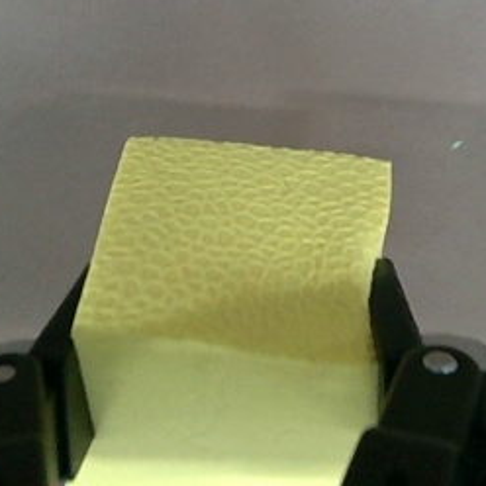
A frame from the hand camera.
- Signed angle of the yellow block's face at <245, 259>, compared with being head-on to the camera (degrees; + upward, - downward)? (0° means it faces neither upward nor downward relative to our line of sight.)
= 44
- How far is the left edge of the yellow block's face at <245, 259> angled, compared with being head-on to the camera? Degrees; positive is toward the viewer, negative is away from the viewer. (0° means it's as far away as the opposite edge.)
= 4
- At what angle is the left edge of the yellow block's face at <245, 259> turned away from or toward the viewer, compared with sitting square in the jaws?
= 5° toward
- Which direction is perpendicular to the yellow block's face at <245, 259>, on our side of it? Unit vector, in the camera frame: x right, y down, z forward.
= x=0.05, y=-0.71, z=-0.70
